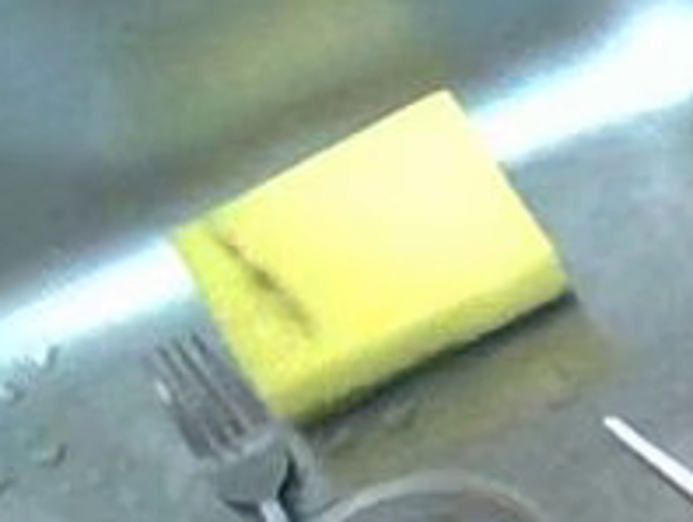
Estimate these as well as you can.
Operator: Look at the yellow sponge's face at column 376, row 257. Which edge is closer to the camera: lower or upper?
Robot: the lower edge
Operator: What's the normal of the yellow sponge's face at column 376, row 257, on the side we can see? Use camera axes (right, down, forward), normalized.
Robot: x=-0.29, y=-0.48, z=-0.83
